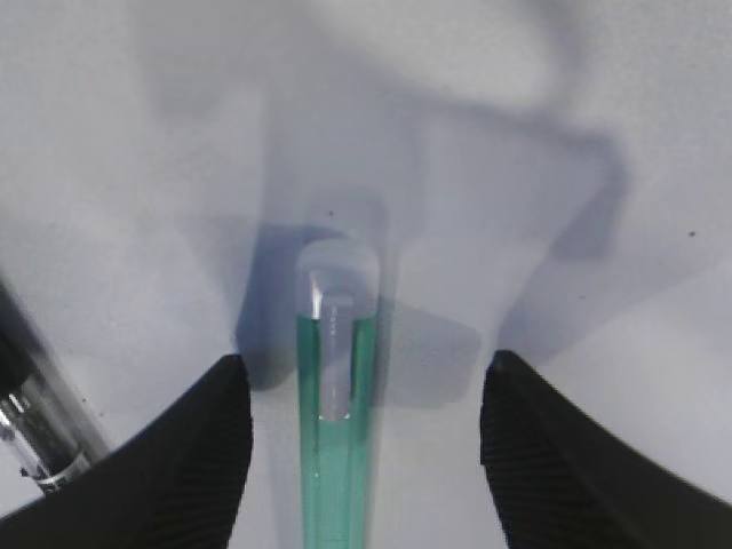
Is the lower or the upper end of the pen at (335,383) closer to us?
Upper.

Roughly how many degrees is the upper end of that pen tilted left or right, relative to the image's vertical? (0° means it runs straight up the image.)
1 degree right.

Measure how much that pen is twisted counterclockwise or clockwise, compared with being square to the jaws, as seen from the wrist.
2 degrees clockwise.

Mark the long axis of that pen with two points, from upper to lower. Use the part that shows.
(339,239) and (332,548)

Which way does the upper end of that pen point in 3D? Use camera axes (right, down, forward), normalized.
(0.04, -0.83, -0.56)

